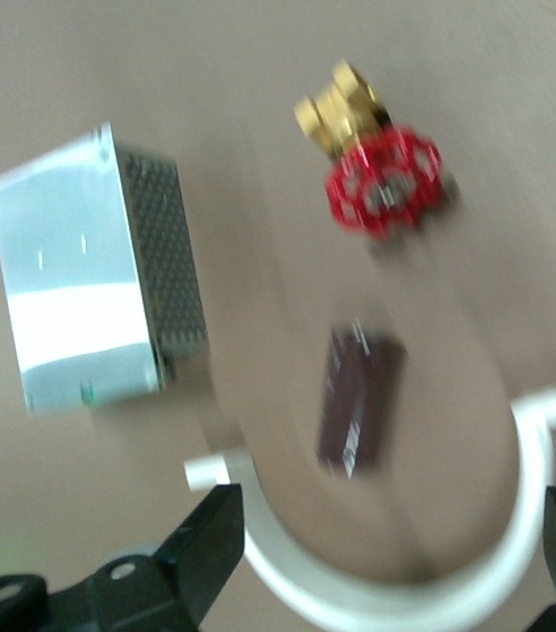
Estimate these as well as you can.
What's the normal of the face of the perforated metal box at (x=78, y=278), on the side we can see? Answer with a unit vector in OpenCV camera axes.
(-0.57, 0.02, -0.82)
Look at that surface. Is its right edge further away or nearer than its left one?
nearer
